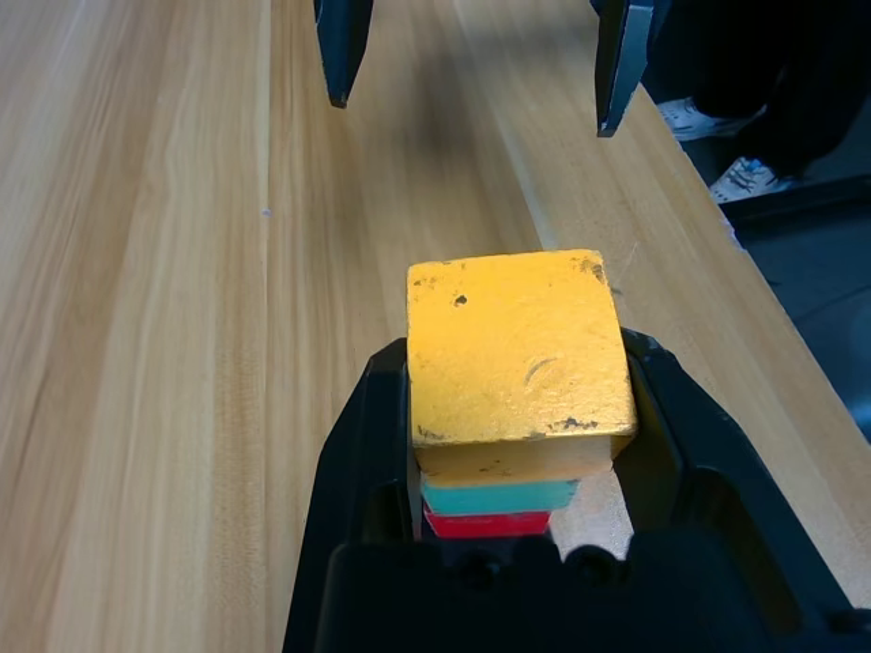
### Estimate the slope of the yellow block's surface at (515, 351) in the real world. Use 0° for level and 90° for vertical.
6 degrees

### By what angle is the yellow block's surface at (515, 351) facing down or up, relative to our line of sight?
up by 23 degrees

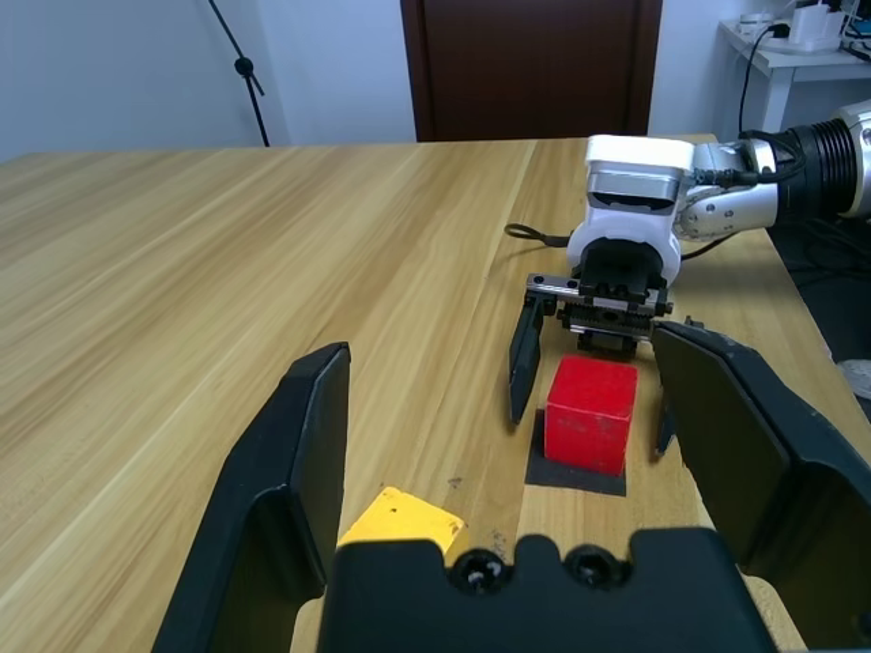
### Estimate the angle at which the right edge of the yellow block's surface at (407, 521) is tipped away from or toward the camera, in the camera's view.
toward by 9 degrees

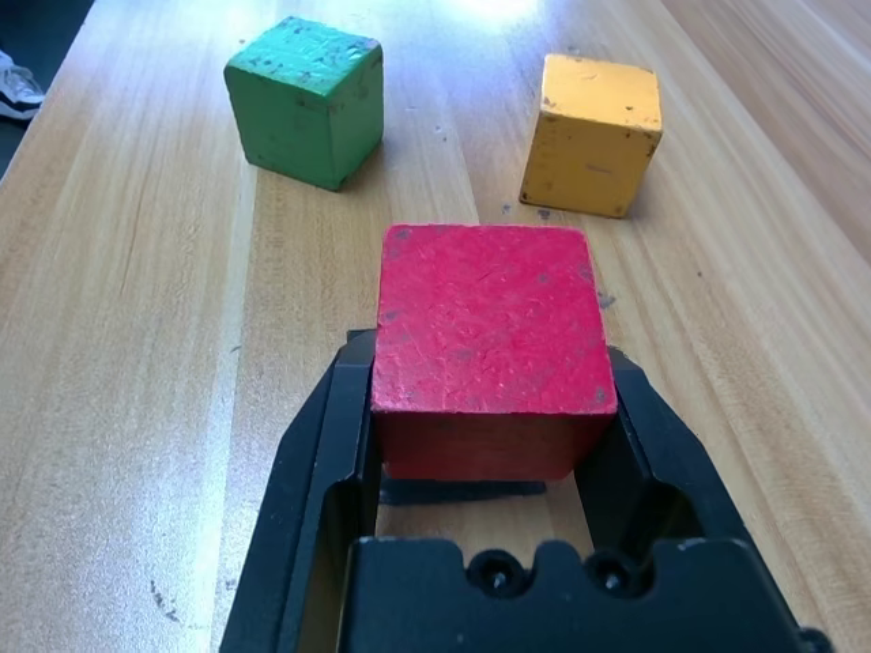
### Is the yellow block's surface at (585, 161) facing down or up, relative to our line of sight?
down

